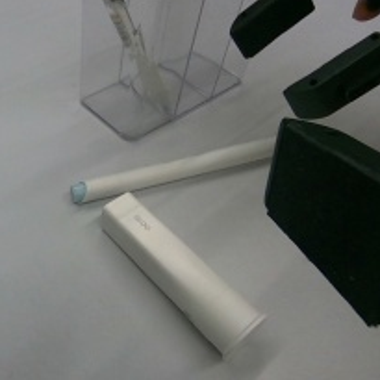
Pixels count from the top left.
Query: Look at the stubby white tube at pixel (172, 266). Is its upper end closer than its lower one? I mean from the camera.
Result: No.
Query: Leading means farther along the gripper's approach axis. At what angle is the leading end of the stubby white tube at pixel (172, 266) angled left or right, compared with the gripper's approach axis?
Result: Left by 38 degrees.
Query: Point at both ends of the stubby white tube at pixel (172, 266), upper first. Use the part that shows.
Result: (110, 202) and (242, 341)
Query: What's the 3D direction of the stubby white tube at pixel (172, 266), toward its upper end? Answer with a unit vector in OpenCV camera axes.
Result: x=-0.70, y=-0.62, z=0.36
